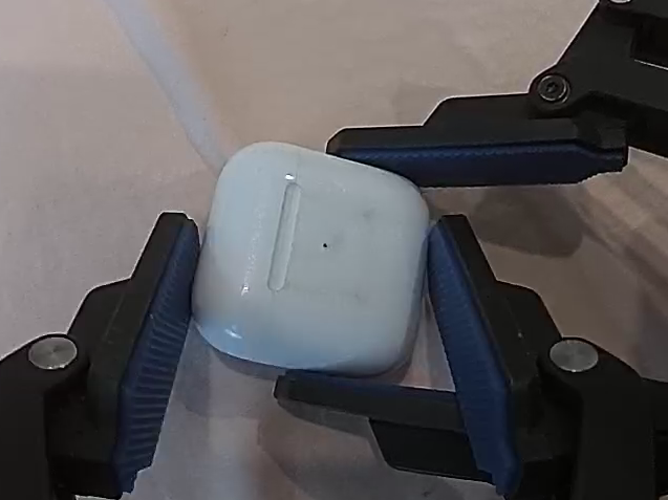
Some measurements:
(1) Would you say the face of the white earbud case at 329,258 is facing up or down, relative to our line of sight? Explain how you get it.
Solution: Normal (right, down, forward): x=0.23, y=-0.23, z=-0.94
Result: Up
